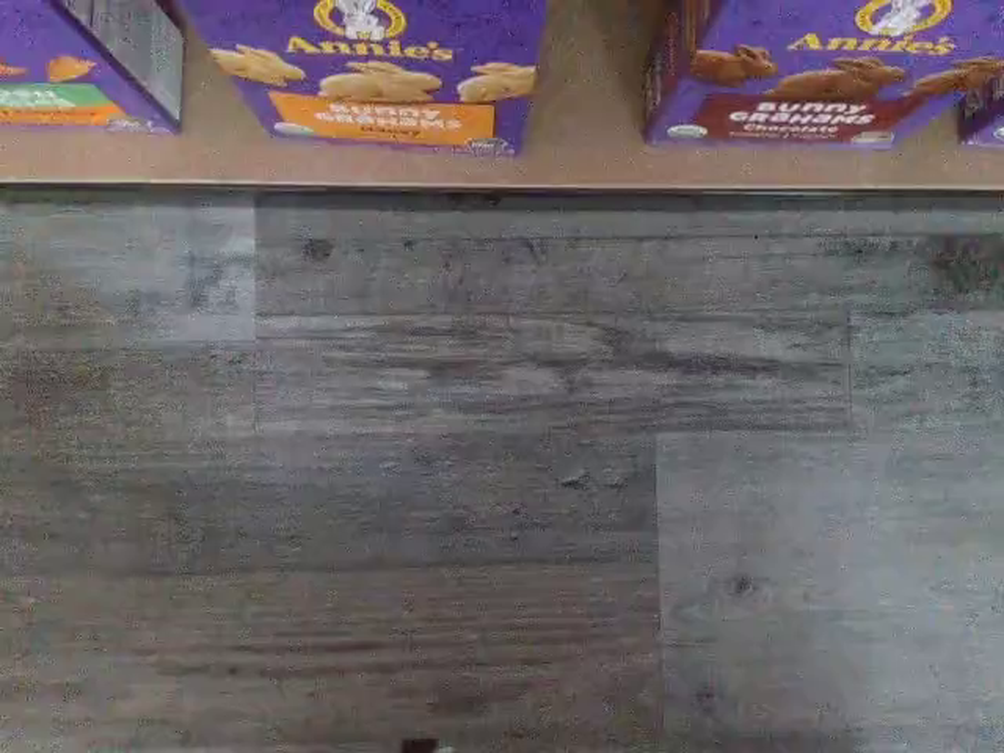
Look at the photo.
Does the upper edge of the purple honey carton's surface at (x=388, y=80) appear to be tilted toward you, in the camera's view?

yes

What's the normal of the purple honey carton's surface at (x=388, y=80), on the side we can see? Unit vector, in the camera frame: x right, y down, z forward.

(-0.04, 1.00, -0.06)

